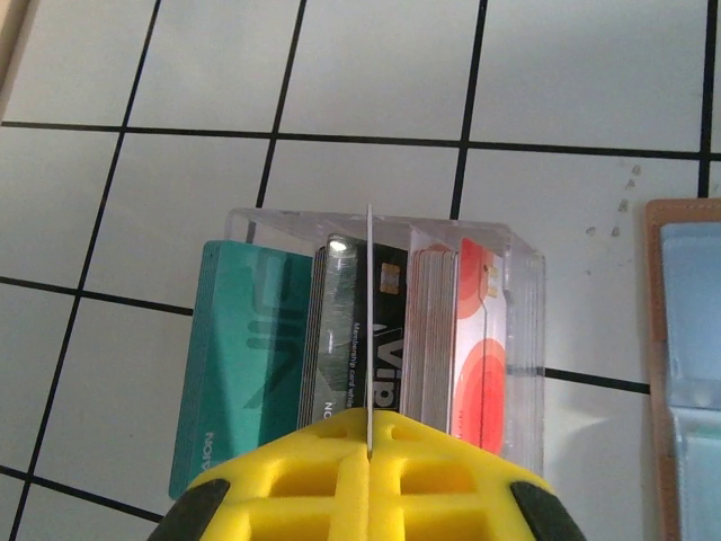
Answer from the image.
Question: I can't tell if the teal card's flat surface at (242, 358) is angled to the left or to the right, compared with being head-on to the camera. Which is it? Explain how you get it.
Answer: Normal (right, down, forward): x=0.50, y=-0.13, z=-0.85
Result: to the right

